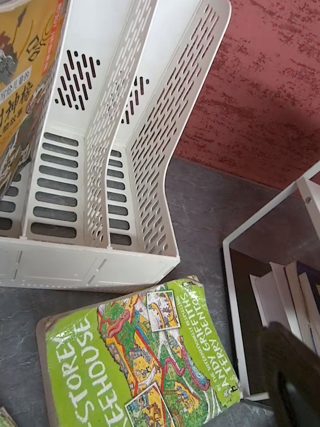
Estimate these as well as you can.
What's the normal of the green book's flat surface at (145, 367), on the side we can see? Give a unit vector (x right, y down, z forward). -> (0.49, -0.52, -0.70)
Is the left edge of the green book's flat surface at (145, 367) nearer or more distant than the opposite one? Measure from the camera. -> Nearer
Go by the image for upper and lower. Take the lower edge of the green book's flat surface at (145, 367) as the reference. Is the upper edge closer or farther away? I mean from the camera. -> Farther away
